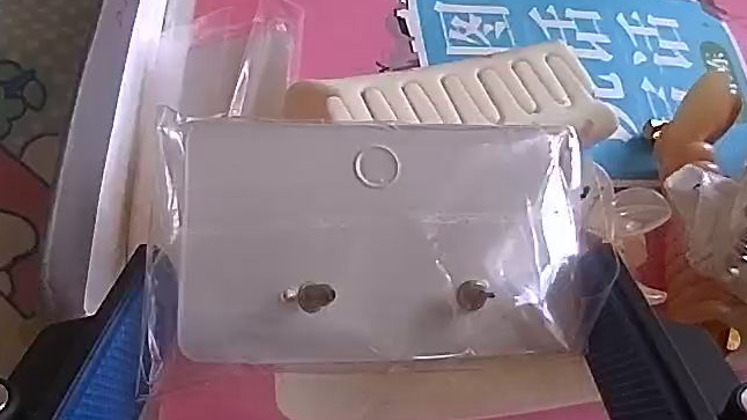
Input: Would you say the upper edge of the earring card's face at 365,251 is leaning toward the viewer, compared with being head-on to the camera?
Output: no
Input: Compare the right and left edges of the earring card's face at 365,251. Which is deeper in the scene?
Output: right
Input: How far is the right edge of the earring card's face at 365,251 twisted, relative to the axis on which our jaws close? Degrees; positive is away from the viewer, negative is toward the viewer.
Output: 9
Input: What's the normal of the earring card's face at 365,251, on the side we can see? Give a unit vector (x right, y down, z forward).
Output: [0.17, -0.28, -0.94]
